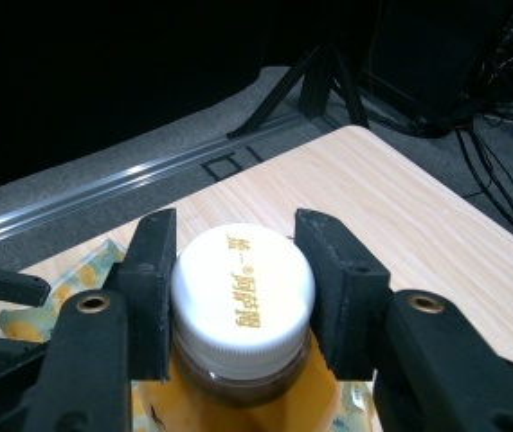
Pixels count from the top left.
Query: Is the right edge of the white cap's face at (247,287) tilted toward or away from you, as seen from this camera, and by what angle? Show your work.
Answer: Normal (right, down, forward): [0.10, -0.69, -0.72]
Result: 6 deg away.
